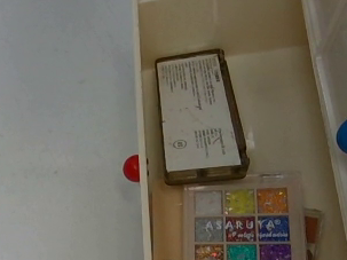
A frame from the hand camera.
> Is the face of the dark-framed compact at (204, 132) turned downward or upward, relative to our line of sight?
up
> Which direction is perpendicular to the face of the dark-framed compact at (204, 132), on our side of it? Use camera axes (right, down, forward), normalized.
x=-0.02, y=-0.75, z=-0.66
